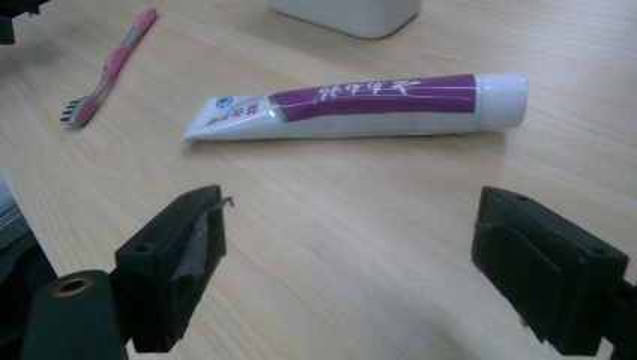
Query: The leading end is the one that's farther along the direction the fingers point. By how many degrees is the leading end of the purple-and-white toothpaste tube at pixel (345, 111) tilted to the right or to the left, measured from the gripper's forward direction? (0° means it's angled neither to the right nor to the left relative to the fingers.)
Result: 73 deg left
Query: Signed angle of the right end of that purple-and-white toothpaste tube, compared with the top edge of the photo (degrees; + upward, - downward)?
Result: 4
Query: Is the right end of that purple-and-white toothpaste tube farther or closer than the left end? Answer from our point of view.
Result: closer
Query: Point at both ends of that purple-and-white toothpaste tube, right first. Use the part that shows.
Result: (526, 100) and (179, 122)
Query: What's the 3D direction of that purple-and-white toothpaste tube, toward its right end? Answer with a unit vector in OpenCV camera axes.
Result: (0.95, 0.00, -0.30)
